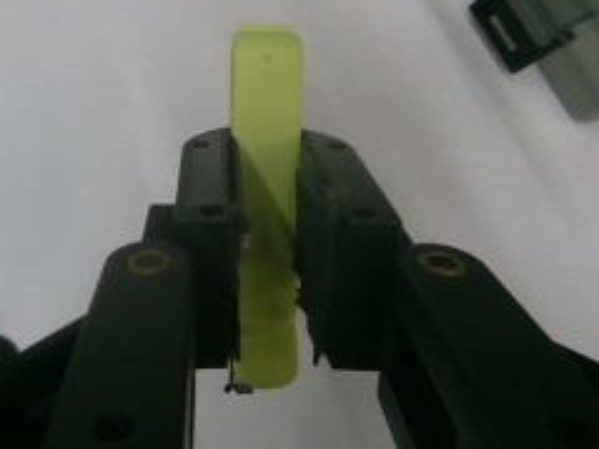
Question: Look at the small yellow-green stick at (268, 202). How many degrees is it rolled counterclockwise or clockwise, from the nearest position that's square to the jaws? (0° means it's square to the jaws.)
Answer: 2° counterclockwise

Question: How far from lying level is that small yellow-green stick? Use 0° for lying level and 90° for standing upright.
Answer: 21°

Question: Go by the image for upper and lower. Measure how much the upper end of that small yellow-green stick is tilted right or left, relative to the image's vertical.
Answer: 0°

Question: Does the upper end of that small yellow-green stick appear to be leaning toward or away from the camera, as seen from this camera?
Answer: toward the camera

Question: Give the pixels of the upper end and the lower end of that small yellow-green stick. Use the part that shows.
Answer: (267, 27) and (268, 387)

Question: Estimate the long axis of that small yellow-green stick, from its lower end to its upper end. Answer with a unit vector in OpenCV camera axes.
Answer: [0.02, -0.95, -0.31]

